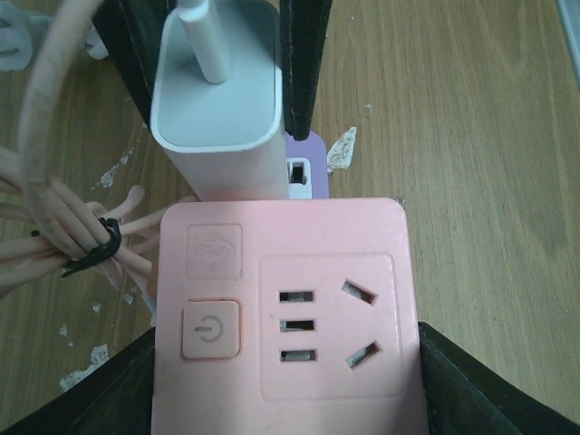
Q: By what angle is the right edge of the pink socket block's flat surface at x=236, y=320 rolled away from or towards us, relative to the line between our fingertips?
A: 1° away from us.
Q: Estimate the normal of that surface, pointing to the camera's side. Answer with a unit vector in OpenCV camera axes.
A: [0.01, -0.25, -0.97]
